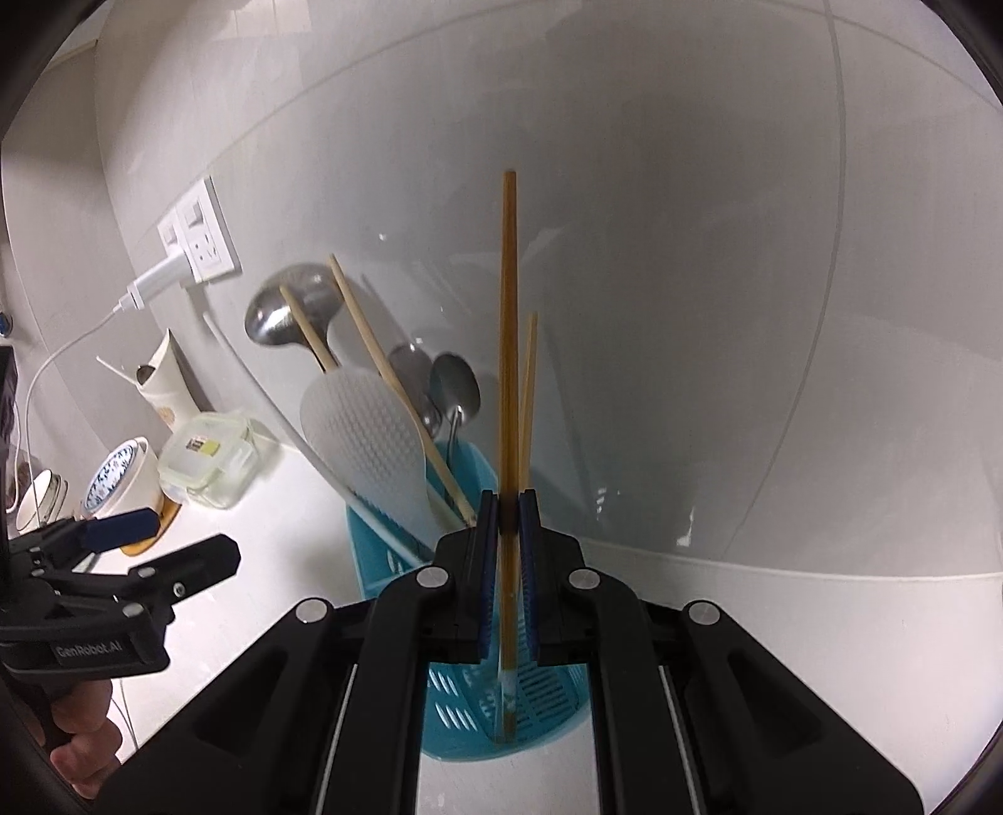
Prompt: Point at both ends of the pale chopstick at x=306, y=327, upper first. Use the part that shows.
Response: x=281, y=284 and x=332, y=370

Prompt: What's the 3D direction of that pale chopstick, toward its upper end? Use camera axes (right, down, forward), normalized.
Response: (-0.51, -0.82, -0.25)

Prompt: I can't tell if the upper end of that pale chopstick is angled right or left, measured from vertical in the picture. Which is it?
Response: left

